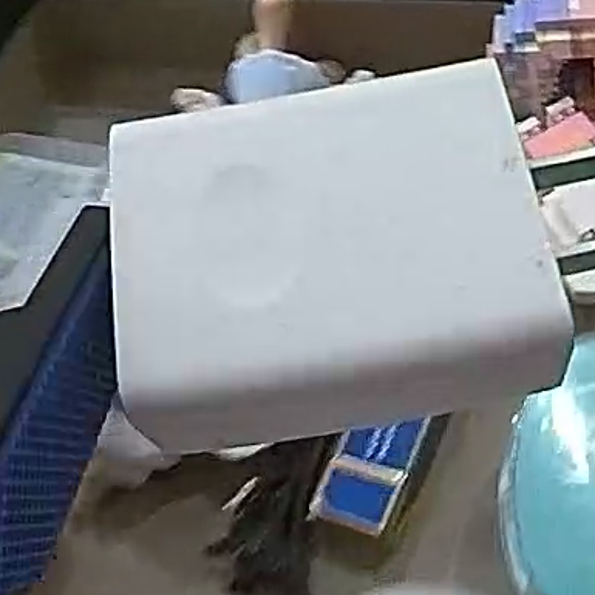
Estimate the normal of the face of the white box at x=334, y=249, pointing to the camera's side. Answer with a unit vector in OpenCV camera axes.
(-0.15, -0.38, -0.91)
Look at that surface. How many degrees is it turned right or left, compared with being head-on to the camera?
left by 7°
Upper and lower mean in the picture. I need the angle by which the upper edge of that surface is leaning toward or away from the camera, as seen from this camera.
away by 25°
